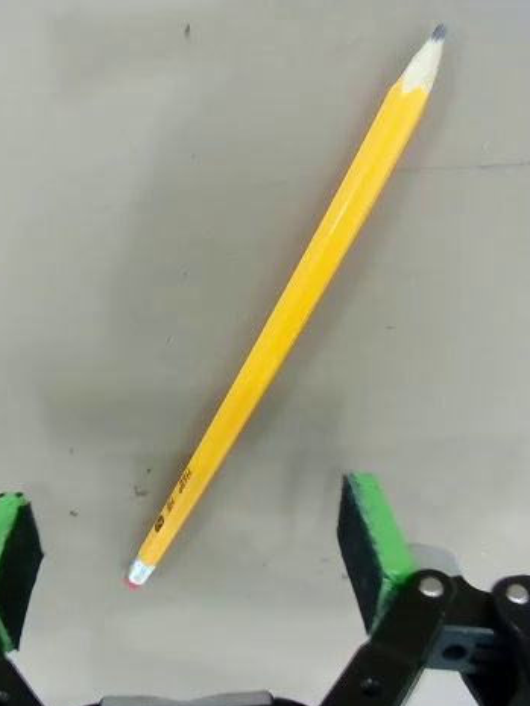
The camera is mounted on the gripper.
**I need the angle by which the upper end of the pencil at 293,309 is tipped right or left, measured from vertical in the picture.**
right by 29 degrees

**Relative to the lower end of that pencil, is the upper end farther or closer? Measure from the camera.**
closer

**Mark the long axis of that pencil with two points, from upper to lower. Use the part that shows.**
443,26 and 128,584

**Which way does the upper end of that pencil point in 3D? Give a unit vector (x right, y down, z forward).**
(0.44, -0.76, -0.47)

